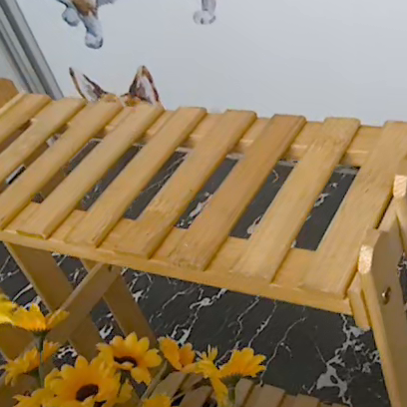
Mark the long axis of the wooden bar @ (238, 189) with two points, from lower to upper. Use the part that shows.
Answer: (181, 271) and (294, 110)
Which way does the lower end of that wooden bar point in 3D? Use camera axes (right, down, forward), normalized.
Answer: x=-0.51, y=0.66, z=-0.54
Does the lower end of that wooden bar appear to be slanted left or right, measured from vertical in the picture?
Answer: Left.
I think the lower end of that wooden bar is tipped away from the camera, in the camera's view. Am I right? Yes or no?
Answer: No.
